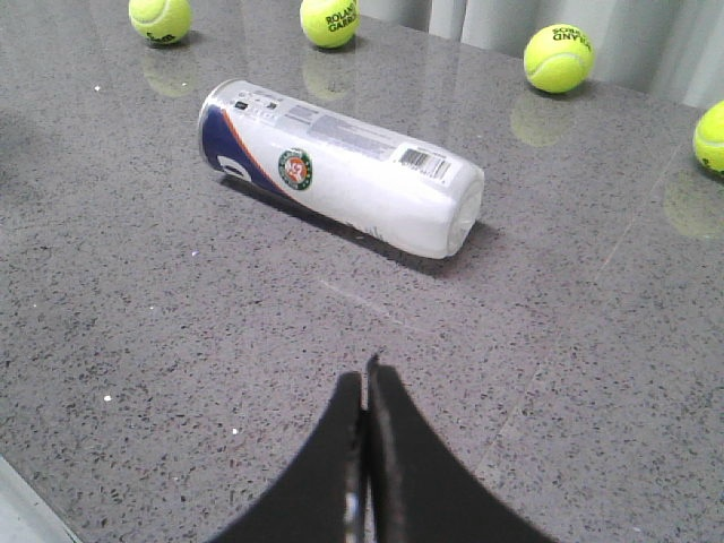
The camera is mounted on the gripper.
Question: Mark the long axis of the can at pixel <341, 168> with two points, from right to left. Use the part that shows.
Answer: <474, 223> and <201, 110>

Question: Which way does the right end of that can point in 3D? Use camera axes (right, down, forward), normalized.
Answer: (0.84, 0.41, -0.36)

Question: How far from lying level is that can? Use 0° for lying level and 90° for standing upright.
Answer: 1 deg.

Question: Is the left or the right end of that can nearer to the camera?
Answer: The right end.

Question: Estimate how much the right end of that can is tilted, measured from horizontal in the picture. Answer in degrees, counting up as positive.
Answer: -22

